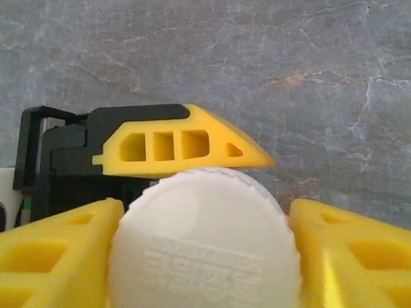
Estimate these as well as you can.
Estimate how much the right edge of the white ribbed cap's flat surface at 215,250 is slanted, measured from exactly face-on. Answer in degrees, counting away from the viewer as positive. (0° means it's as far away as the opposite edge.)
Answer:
5
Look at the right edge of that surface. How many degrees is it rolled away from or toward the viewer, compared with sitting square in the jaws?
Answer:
Away from the viewer by 4°
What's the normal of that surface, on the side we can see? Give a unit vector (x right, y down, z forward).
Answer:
x=0.06, y=-0.17, z=-0.98
